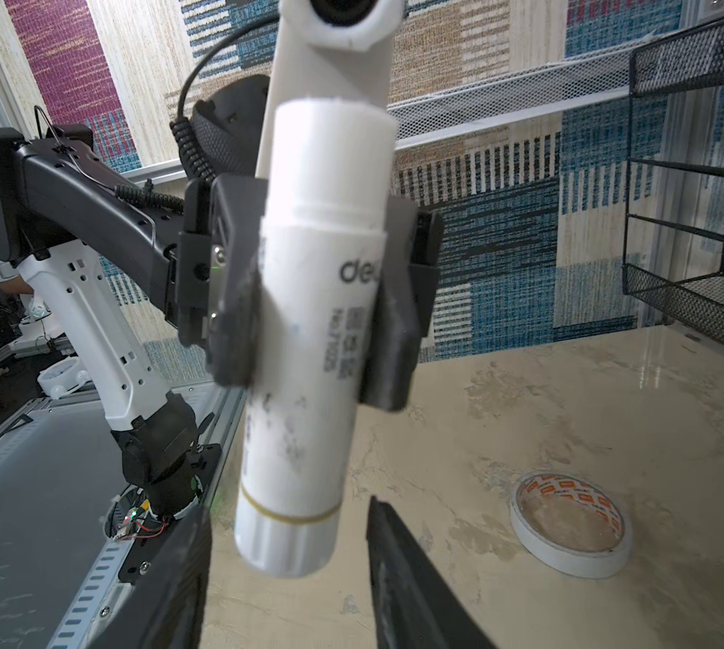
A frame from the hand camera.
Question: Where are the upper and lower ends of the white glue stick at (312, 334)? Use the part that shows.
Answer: (345, 100) and (278, 576)

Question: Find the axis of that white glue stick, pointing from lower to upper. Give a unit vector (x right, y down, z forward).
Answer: x=0.17, y=-0.96, z=-0.21

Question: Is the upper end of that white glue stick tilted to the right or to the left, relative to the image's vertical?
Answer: To the right.

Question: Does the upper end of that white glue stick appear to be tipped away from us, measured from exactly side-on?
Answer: No.

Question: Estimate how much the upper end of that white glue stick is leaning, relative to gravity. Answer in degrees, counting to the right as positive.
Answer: 21

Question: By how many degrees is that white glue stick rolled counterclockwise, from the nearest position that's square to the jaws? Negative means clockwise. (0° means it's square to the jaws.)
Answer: -8

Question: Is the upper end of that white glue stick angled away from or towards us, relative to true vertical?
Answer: Away from us.

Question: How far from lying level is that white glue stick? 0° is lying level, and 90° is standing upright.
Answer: 68°.

